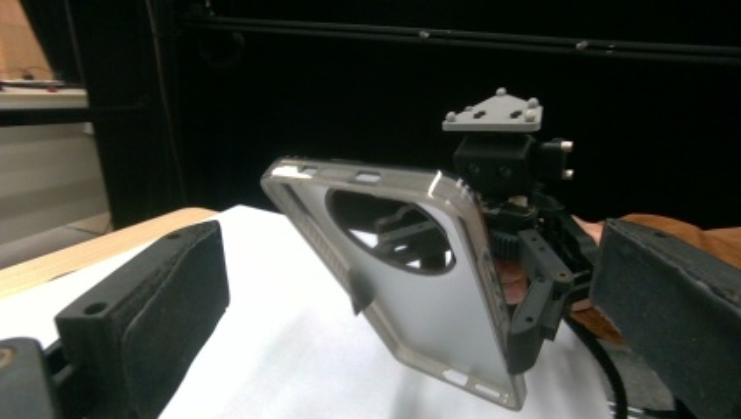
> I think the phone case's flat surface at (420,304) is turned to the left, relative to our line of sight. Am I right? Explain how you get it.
Normal (right, down, forward): [-0.50, 0.73, -0.47]
Result: Yes.
